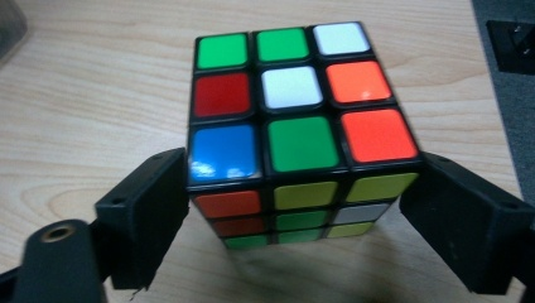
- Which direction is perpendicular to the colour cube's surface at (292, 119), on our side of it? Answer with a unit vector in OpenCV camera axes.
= (-0.04, -0.48, -0.88)
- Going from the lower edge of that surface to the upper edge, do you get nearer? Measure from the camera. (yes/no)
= no
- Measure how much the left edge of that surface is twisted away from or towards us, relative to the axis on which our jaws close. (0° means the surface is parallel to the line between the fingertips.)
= 3 degrees away from us
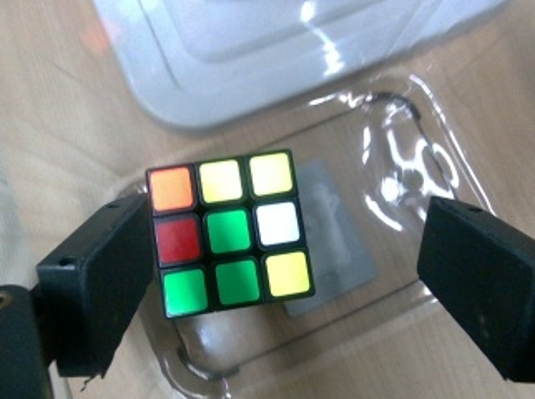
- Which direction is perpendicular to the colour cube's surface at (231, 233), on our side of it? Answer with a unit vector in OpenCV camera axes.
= (0.08, -0.15, -0.99)
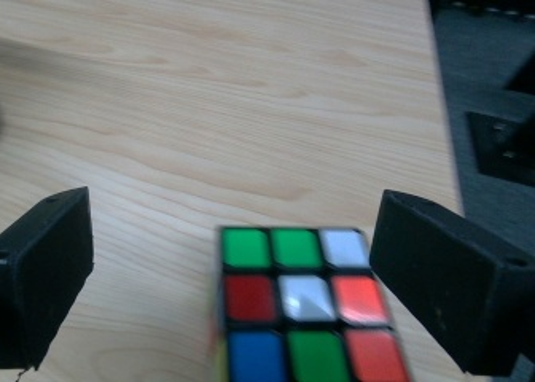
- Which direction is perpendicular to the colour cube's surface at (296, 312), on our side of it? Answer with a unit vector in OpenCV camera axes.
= (0.19, -0.61, -0.77)
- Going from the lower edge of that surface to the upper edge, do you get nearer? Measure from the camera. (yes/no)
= no
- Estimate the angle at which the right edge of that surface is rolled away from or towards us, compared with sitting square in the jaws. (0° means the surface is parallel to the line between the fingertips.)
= 1 degree away from us
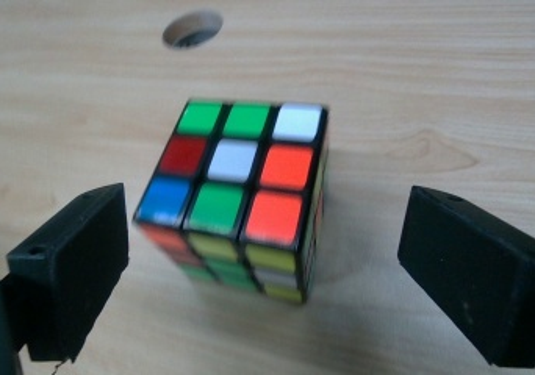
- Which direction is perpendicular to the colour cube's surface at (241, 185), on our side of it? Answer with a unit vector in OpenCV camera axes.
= (-0.12, -0.51, -0.85)
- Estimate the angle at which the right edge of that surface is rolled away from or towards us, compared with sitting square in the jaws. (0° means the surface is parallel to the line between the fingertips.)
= 13 degrees towards us
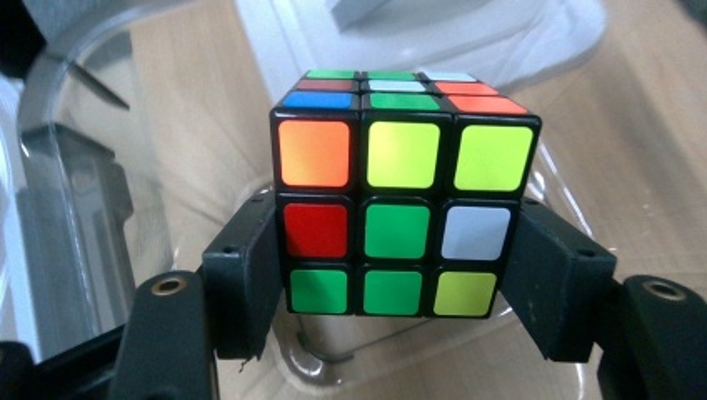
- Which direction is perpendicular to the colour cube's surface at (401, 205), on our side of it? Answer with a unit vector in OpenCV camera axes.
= (-0.01, 0.36, -0.93)
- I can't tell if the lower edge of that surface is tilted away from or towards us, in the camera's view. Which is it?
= away from us
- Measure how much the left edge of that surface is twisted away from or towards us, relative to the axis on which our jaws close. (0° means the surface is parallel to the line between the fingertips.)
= 1 degree away from us
